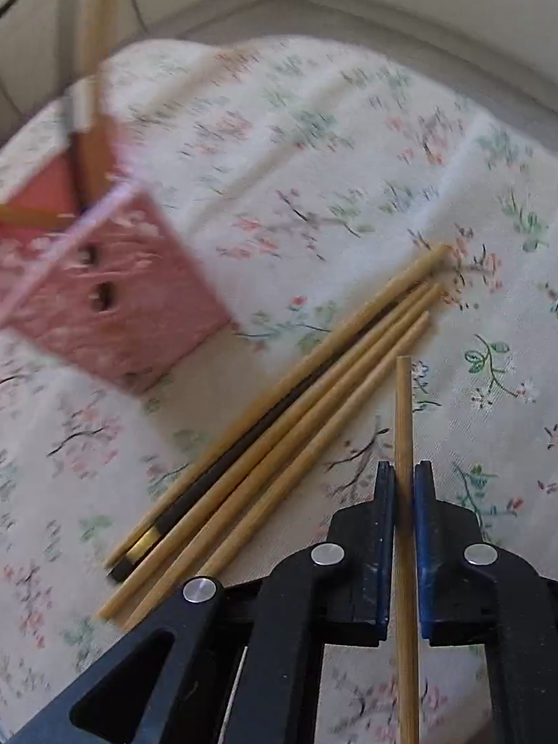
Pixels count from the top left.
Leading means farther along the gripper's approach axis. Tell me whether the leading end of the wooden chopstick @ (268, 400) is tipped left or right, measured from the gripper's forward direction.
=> right
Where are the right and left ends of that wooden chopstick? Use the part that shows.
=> (448, 245) and (104, 566)
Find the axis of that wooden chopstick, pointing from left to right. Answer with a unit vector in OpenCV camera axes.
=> (0.75, -0.66, 0.04)
